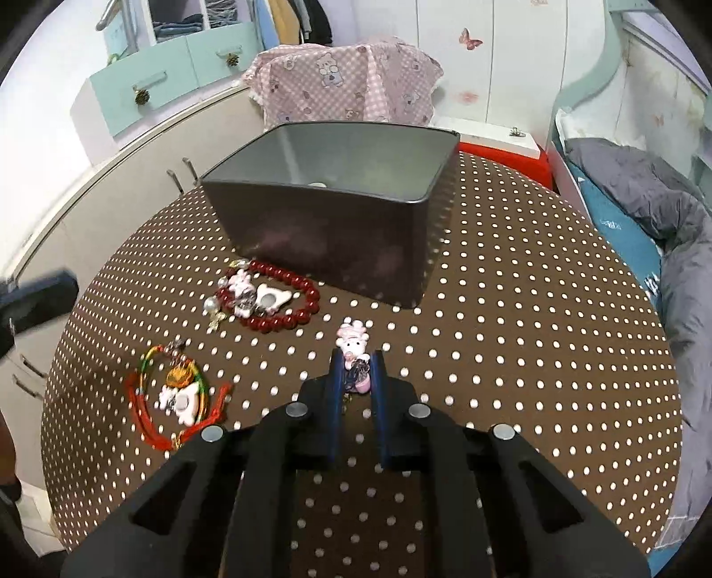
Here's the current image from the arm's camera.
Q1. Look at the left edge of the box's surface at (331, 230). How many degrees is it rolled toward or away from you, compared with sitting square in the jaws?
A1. 25° away from me

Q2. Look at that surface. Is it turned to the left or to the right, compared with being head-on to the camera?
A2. To the left

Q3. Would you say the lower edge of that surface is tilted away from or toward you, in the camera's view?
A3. Away from me

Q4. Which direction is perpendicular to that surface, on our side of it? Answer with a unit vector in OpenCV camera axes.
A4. x=-0.42, y=0.73, z=-0.53

